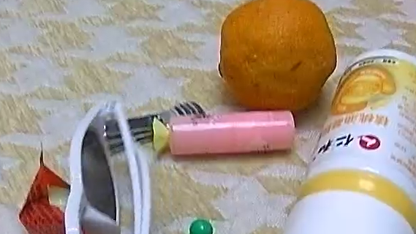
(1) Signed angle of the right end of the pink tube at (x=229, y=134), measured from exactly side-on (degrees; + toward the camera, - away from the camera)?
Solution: -6
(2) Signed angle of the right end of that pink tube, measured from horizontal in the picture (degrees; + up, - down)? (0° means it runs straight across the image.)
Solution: 4
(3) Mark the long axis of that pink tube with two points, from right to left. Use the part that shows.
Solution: (x=295, y=129) and (x=164, y=138)
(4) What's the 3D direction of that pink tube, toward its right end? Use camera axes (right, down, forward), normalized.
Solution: x=1.00, y=-0.06, z=0.06
